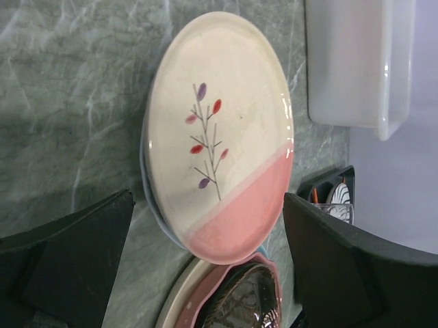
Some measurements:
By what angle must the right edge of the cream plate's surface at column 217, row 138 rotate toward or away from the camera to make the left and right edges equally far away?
turn it 52 deg toward the camera
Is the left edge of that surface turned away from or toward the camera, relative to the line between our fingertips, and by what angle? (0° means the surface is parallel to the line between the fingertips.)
52 deg toward
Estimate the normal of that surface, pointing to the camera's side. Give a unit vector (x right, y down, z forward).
x=0.79, y=0.04, z=-0.61
